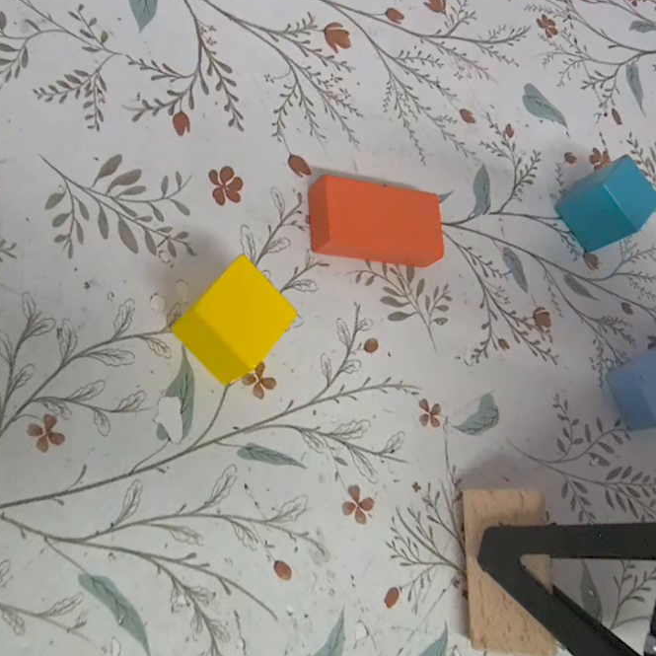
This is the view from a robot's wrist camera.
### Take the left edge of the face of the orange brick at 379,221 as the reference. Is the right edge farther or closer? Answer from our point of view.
Farther.

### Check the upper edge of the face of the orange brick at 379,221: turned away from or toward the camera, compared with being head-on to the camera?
Away.

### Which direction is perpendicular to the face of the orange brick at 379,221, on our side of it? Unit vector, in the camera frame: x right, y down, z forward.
x=0.51, y=-0.24, z=-0.83

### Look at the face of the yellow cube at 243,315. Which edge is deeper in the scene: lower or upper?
Upper.

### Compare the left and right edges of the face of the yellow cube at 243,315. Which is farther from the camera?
Right.

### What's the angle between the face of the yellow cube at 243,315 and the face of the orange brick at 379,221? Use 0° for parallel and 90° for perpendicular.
1 degree.

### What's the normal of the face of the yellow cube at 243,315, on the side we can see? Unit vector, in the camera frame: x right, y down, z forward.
x=0.50, y=-0.26, z=-0.83

